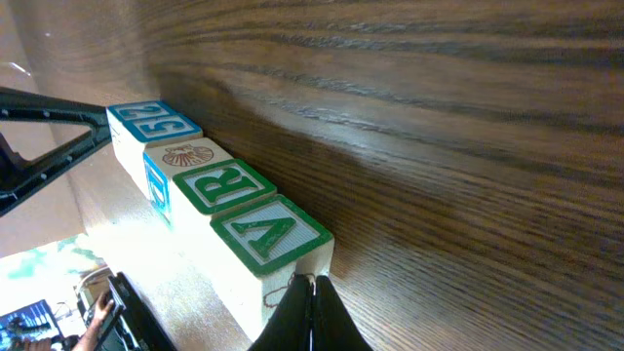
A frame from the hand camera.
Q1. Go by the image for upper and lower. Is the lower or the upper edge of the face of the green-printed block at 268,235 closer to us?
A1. Lower

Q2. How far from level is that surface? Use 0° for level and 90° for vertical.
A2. 88 degrees

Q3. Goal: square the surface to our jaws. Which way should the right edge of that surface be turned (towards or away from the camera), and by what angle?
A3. Turn it 6 degrees towards the camera

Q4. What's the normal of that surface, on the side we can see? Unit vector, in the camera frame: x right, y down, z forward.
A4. [0.12, -0.85, -0.51]

